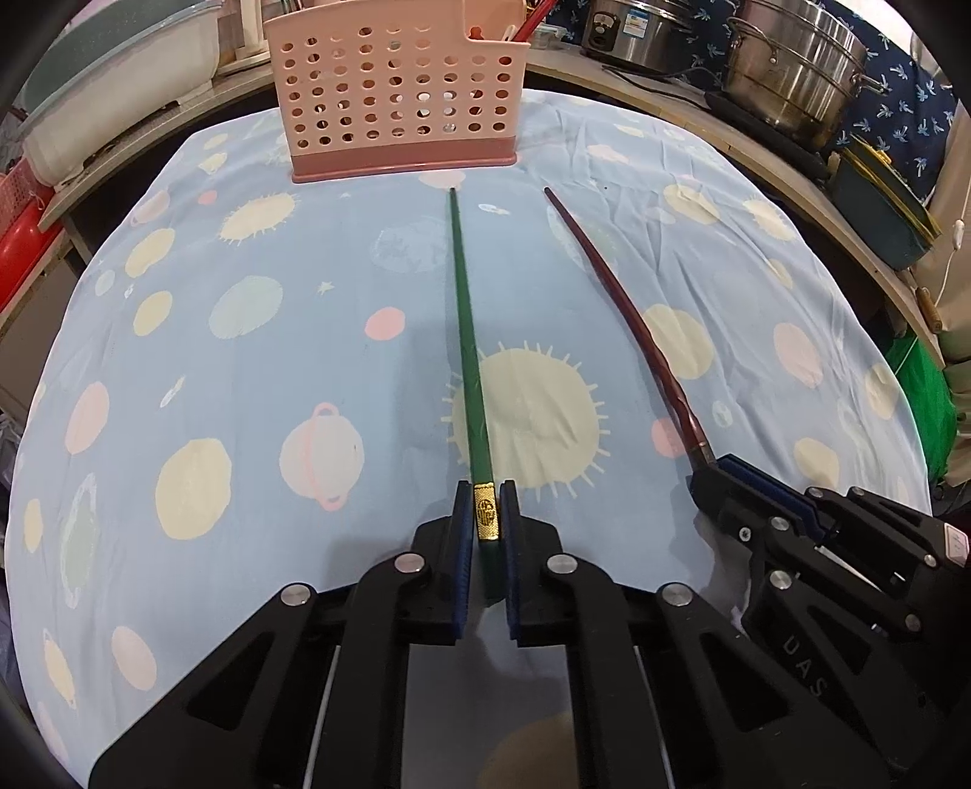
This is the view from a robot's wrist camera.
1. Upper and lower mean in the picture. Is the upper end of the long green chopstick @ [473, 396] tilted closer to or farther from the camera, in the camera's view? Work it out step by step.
Ends: upper [452, 188]; lower [497, 603]
Axis, lower to upper (right, down, forward): [-0.11, -0.85, 0.51]
Result: Farther.
